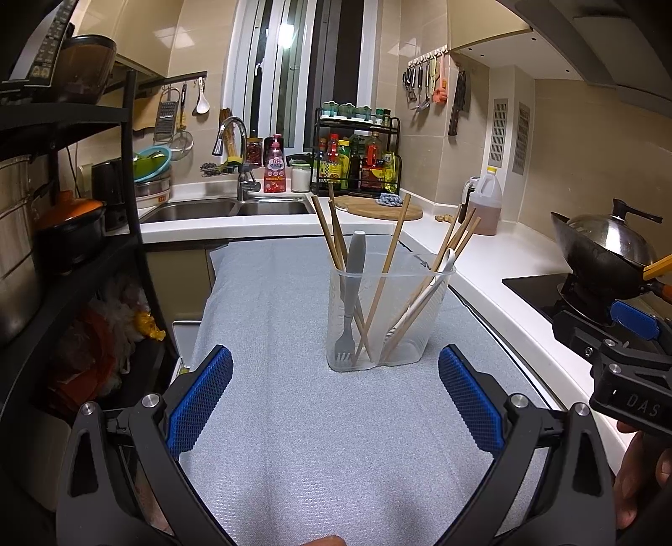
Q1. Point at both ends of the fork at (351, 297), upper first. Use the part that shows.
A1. (359, 230) and (342, 363)

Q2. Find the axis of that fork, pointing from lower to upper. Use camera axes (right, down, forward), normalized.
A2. [0.07, -0.86, -0.51]

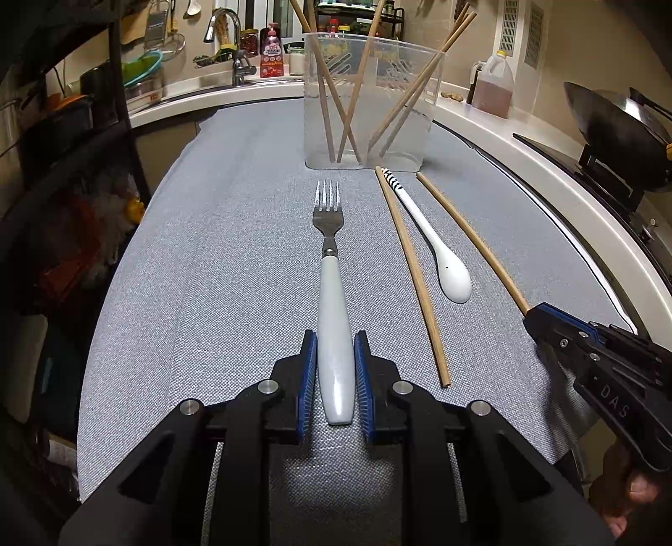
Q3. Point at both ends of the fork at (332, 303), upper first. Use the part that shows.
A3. (327, 180) and (338, 424)

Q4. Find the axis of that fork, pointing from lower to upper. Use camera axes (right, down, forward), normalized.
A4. [-0.04, -0.69, 0.73]

